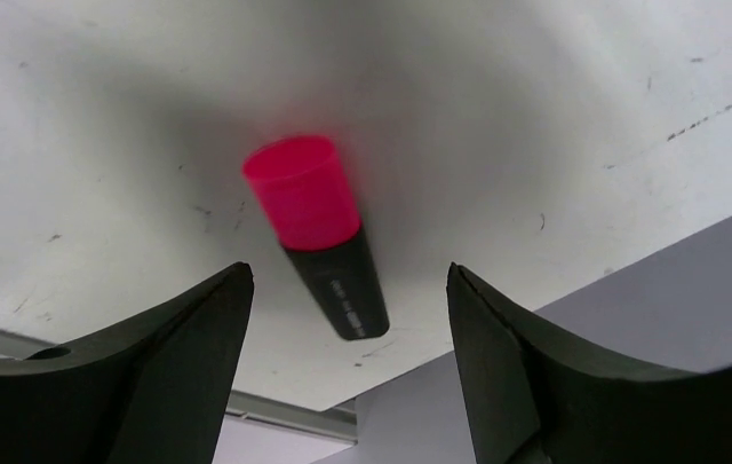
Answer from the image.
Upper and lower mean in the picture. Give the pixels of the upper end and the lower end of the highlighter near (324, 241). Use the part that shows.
(278, 141) and (370, 341)
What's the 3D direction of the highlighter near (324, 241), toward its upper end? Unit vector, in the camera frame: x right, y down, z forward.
[-0.22, -0.63, -0.75]
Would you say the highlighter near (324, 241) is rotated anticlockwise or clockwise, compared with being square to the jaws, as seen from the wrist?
Anticlockwise.
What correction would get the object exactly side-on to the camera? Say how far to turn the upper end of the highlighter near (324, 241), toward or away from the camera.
Turn it 51° away from the camera.
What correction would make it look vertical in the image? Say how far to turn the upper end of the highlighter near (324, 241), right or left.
Turn it 25° right.
